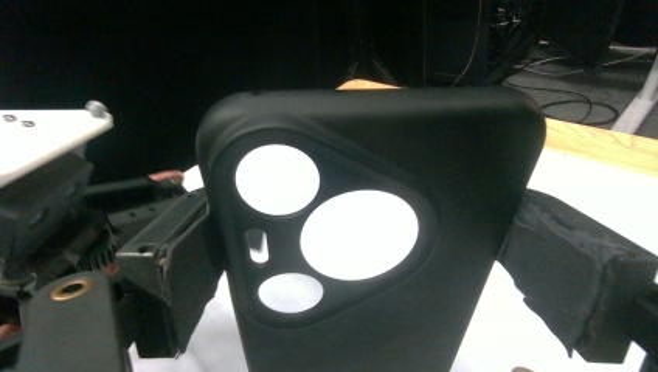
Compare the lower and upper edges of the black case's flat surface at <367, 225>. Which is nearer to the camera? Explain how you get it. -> Normal (right, down, forward): (0.07, 0.45, -0.89)
Result: the upper edge
